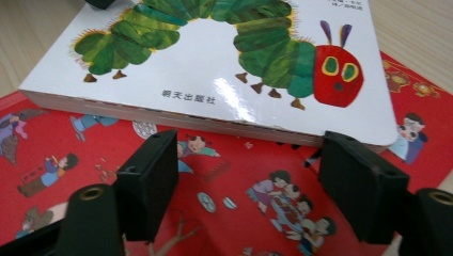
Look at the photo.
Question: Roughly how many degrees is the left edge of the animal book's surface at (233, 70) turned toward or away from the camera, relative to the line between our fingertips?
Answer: Toward by 1 deg.

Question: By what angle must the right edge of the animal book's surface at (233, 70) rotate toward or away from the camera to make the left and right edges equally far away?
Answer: Turn it toward the camera by 4 deg.

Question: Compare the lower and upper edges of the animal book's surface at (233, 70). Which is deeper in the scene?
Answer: Upper.

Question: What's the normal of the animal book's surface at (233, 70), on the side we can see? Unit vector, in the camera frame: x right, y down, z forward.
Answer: [0.03, -0.49, -0.87]

